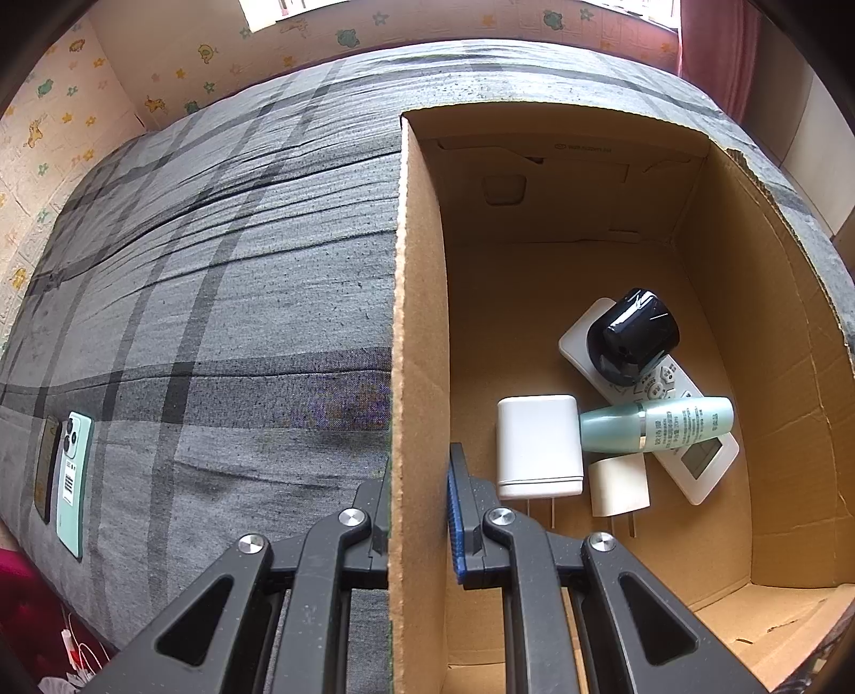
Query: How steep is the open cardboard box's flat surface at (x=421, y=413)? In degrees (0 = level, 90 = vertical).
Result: 74 degrees
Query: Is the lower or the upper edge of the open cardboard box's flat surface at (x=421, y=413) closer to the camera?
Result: Lower
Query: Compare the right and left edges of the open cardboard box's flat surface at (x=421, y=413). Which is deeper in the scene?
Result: Right
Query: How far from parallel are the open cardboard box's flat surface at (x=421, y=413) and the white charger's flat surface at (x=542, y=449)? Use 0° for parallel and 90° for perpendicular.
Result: 78 degrees
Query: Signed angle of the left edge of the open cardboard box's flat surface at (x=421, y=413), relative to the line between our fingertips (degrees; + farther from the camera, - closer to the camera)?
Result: -67
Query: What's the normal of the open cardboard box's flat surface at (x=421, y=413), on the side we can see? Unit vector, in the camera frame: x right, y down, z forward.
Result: [0.93, -0.18, -0.31]
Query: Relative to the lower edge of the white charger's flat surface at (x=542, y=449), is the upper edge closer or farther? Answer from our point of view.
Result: Farther
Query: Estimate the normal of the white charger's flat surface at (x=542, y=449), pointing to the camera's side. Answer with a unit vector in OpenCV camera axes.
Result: [-0.16, -0.48, -0.86]
